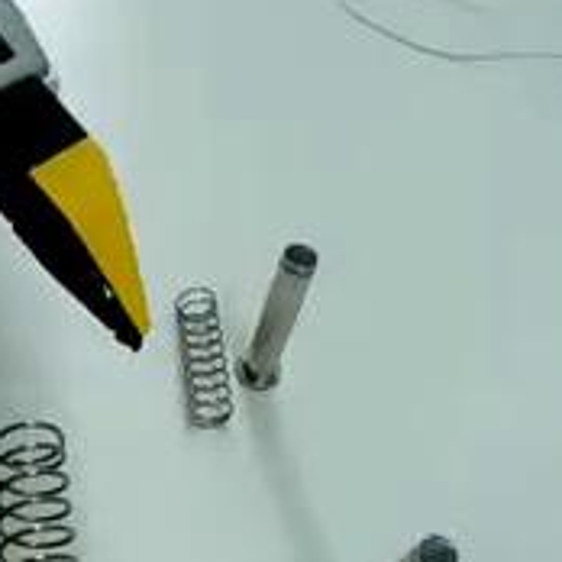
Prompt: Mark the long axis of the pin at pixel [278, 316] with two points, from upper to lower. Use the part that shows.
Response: [304, 243] and [250, 389]

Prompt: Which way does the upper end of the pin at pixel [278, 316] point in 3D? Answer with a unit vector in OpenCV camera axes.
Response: x=0.25, y=-0.69, z=-0.68

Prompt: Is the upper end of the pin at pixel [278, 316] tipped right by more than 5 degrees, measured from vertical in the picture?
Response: yes

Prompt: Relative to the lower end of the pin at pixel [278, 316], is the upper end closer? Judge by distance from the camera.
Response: yes

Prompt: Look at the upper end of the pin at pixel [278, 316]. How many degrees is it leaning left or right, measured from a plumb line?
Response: 0 degrees

